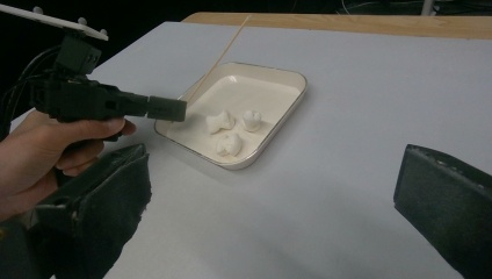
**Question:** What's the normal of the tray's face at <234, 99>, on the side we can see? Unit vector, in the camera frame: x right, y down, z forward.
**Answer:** (-0.26, -0.67, -0.70)

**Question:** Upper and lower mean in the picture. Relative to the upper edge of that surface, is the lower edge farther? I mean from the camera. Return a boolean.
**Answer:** false

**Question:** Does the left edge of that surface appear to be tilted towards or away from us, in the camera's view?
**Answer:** away from us

